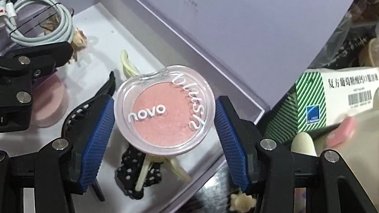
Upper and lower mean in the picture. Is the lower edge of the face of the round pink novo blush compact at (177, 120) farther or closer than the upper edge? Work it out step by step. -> Normal (right, down, forward): [0.03, -0.31, -0.95]
Result: Closer.
